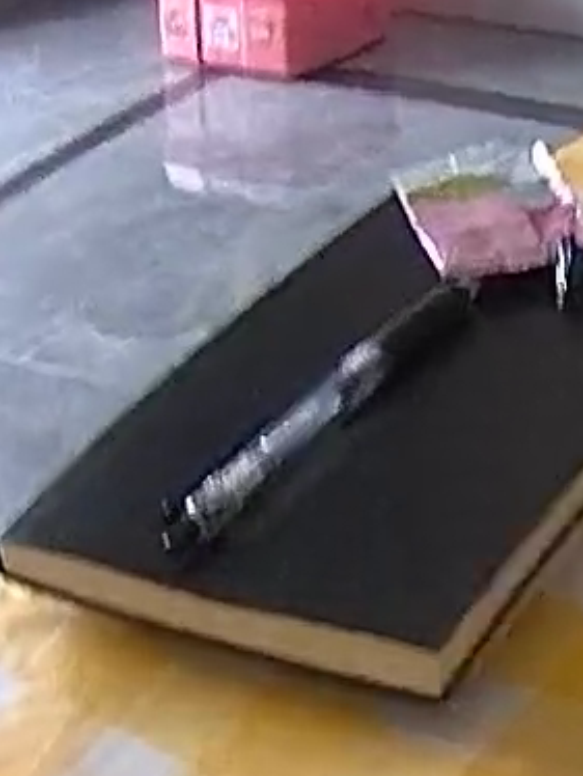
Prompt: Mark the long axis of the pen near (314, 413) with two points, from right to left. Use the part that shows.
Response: (470, 287) and (165, 546)

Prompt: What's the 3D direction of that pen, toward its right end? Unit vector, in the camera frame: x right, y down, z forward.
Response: [0.62, -0.47, 0.63]

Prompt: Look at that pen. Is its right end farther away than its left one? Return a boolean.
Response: True

